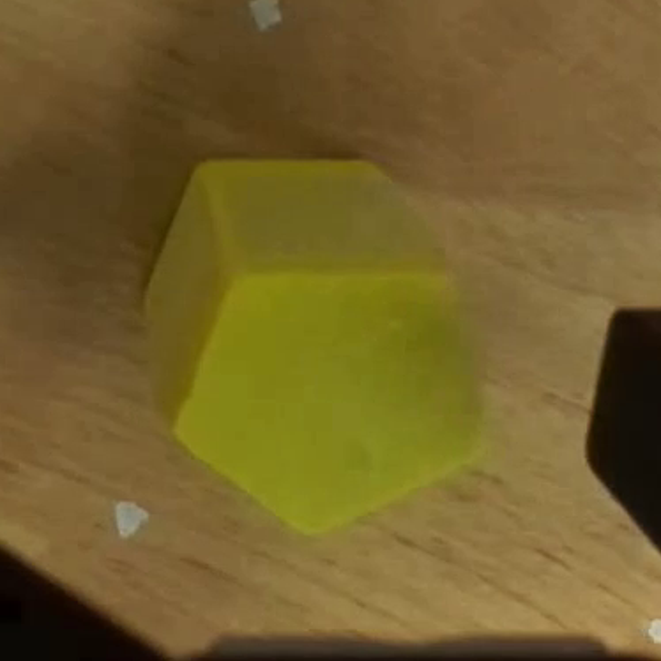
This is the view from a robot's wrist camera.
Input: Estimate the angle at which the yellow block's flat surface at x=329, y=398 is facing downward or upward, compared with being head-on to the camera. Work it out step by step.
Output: Normal (right, down, forward): [0.18, 0.45, -0.87]
Result: 30° down
